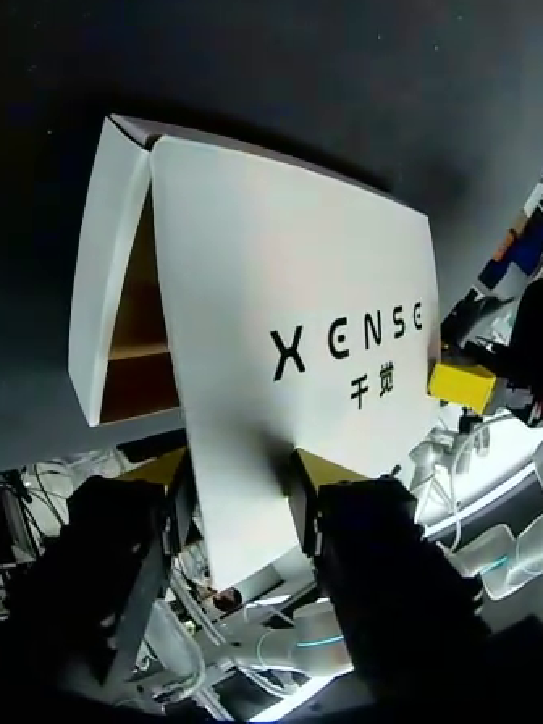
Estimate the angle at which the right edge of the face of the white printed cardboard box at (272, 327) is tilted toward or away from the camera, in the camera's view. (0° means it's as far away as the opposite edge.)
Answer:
46 degrees away from the camera
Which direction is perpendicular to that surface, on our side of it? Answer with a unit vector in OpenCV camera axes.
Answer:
(0.71, 0.11, -0.69)
